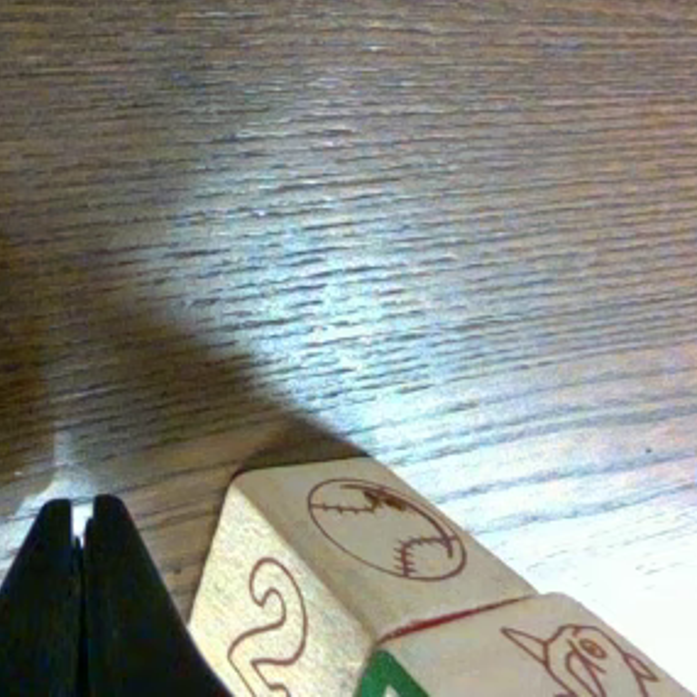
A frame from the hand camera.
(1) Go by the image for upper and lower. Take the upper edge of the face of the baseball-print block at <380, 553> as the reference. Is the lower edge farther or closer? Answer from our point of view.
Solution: closer
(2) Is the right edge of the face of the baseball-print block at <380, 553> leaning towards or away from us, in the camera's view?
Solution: away
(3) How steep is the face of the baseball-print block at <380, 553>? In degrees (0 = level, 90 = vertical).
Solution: 89 deg
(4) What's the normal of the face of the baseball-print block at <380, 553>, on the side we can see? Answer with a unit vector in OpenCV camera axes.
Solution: x=0.23, y=-0.90, z=-0.37
